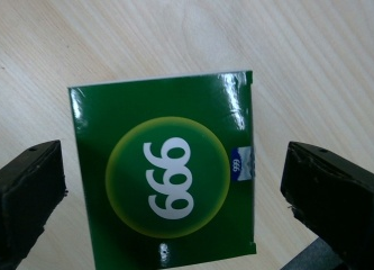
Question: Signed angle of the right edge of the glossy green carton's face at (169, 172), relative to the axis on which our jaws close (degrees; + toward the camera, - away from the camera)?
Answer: -5

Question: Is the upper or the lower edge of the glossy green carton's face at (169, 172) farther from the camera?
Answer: The lower edge.

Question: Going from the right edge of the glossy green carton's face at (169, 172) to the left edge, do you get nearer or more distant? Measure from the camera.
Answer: Nearer.

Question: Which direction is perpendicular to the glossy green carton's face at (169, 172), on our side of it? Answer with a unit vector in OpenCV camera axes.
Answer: x=0.24, y=0.16, z=-0.96

